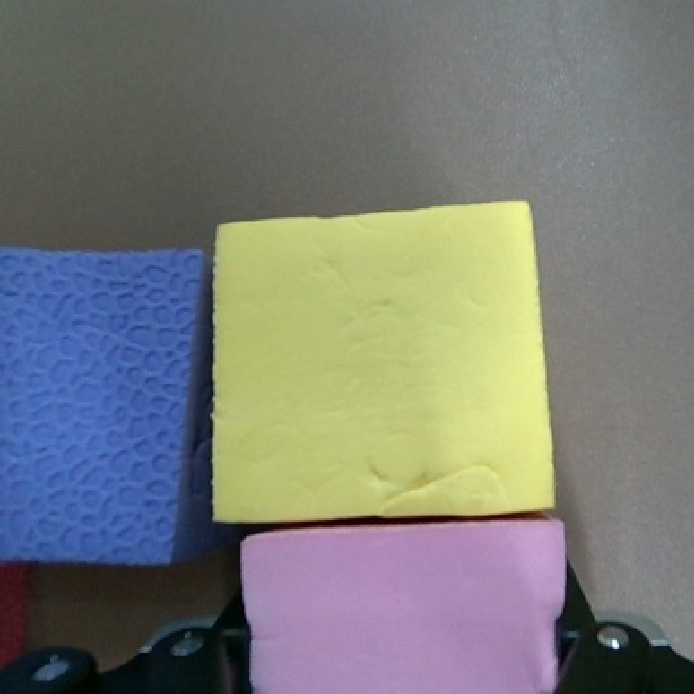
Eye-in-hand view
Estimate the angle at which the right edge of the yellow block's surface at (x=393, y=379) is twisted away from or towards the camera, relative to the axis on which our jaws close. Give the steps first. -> Normal (right, down, forward): x=-0.19, y=-0.21, z=-0.96
Line between the fingertips: x=0.99, y=-0.01, z=-0.16
Result: towards by 2°
